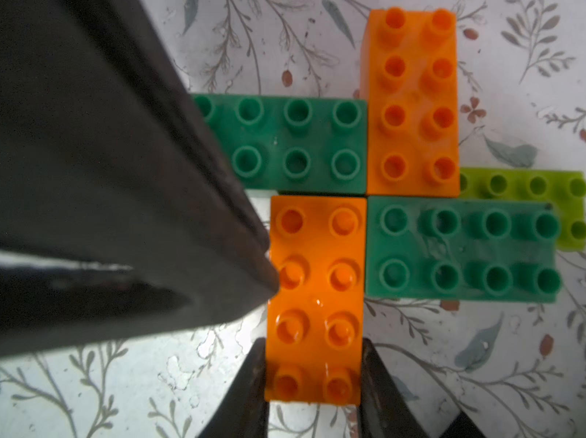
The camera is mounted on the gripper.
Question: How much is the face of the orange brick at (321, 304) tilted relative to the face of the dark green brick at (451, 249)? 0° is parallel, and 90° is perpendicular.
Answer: 2 degrees

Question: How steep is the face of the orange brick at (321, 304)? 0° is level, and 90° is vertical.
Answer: 1 degree

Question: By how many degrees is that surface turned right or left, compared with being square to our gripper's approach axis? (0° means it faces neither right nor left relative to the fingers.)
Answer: right by 1 degree

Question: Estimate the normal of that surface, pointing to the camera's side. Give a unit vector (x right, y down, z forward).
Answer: x=-0.08, y=-0.04, z=-1.00

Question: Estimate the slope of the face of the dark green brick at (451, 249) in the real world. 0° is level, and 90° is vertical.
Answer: 3 degrees

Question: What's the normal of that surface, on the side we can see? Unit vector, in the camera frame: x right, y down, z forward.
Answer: x=-0.08, y=0.00, z=-1.00

